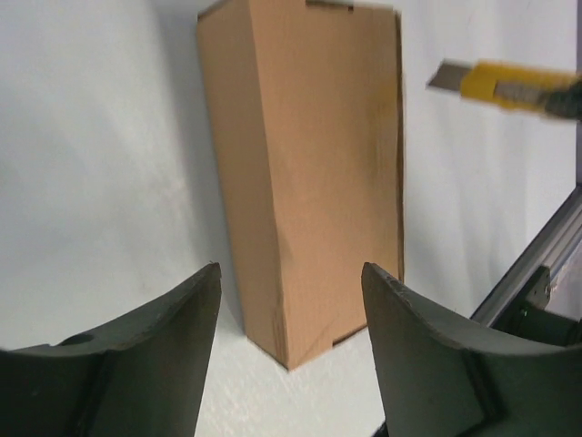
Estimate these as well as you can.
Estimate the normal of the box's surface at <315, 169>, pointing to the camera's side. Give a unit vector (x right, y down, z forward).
(0.57, 0.16, -0.80)
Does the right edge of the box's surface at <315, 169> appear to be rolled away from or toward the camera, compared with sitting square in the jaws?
Away
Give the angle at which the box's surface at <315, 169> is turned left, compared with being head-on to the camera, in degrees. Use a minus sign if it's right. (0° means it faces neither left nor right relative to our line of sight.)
-39
